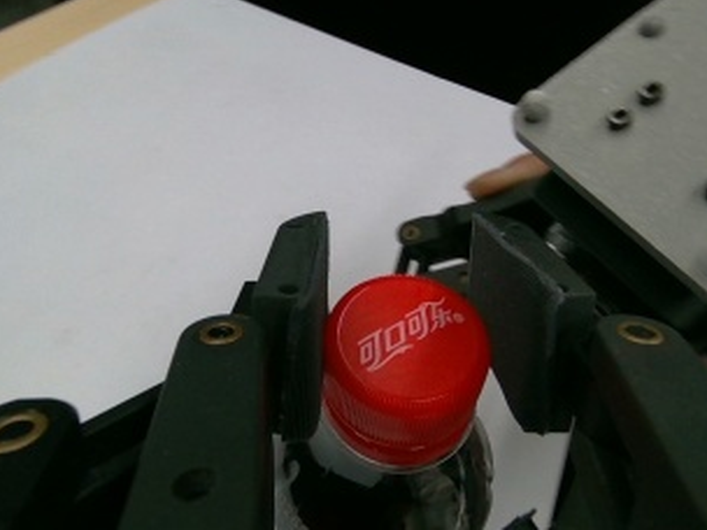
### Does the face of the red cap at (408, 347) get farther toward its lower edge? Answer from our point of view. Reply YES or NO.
NO

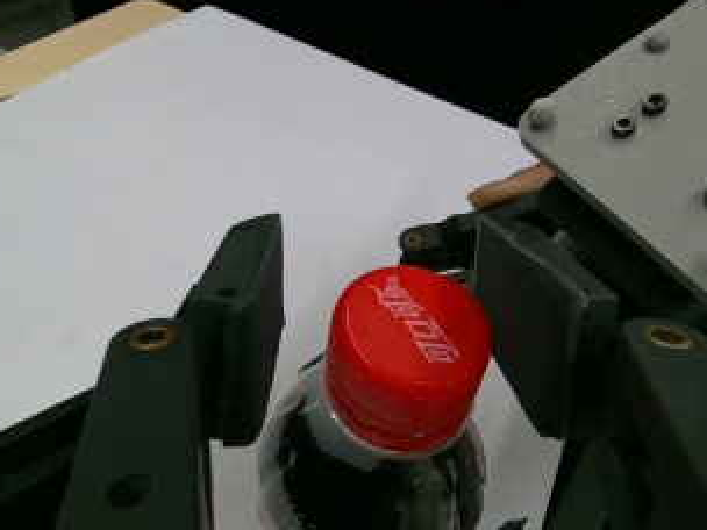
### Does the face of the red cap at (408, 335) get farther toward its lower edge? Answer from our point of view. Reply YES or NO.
NO

